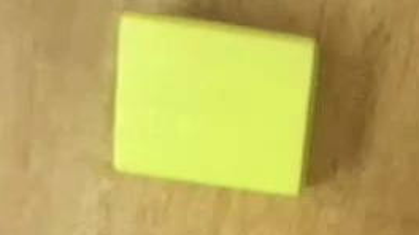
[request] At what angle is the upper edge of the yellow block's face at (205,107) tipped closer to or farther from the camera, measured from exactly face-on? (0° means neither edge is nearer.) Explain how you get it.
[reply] Normal (right, down, forward): (-0.16, 0.14, -0.98)
Result: 8° closer to the camera
